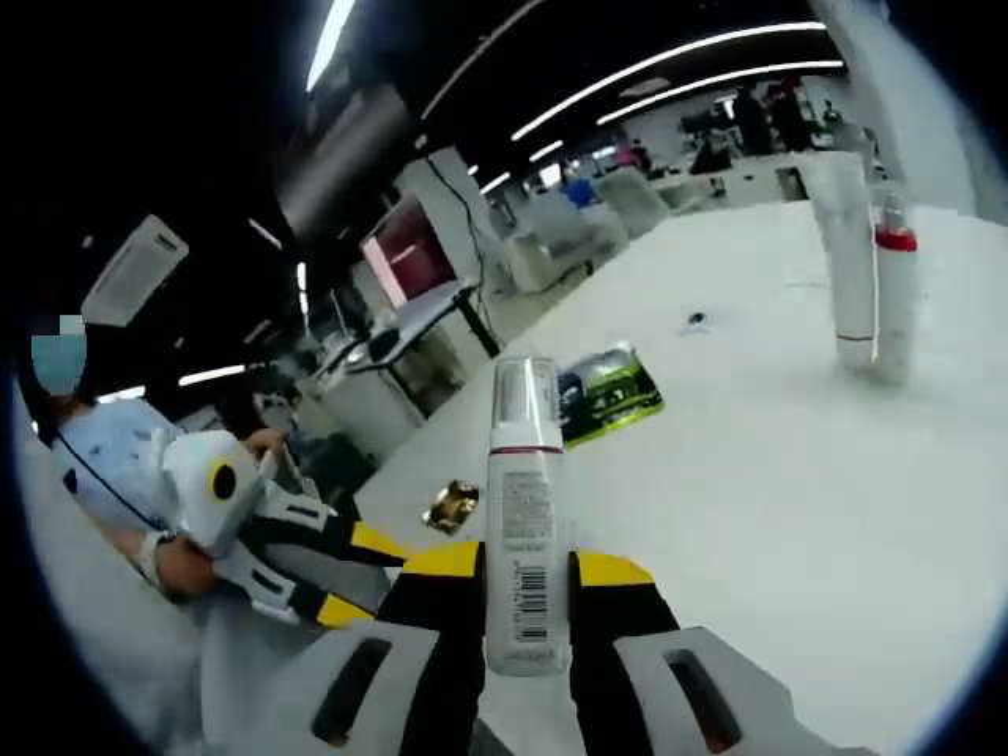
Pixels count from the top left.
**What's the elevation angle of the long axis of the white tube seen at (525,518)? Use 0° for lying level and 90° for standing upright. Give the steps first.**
Ends: lower (527,676); upper (524,358)
Axis, upper to lower (right, down, forward): x=-0.02, y=0.86, z=-0.51
Up: x=-0.50, y=-0.78, z=-0.39
Result: 27°

